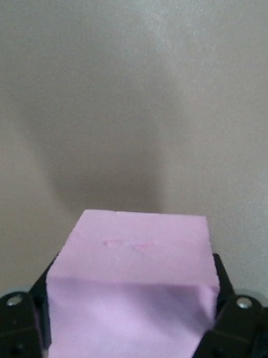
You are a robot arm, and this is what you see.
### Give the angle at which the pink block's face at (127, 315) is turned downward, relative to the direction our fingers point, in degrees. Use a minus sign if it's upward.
6

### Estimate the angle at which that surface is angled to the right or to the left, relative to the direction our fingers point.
To the left by 3 degrees

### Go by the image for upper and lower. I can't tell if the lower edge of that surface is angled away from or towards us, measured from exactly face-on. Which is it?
Away from us

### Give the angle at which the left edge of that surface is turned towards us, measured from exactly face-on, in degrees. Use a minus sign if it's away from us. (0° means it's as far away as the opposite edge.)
-9

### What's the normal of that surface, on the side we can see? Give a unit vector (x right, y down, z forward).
(-0.12, 0.28, -0.95)

